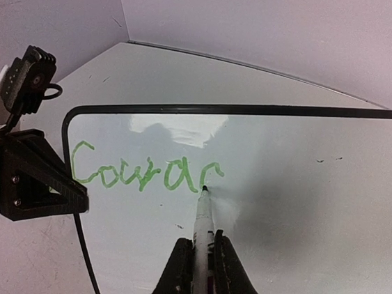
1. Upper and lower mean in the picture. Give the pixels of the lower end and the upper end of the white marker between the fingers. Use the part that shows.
column 202, row 293 and column 204, row 185
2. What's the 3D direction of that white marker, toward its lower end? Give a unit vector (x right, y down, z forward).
[-0.04, 0.22, -0.97]
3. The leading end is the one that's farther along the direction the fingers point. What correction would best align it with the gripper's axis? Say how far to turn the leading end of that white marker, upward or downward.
turn it upward by 18 degrees
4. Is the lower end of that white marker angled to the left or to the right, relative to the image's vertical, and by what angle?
to the left by 1 degree
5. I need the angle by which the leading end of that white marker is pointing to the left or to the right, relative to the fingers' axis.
to the right by 1 degree
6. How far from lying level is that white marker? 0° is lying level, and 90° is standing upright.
35 degrees
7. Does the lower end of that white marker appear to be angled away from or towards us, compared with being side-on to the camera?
towards us
